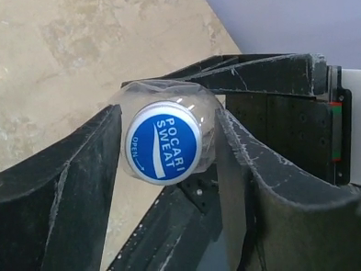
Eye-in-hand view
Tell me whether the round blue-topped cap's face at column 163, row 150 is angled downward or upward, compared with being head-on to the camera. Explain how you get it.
Normal (right, down, forward): x=0.04, y=0.14, z=-0.99
Result: Downward
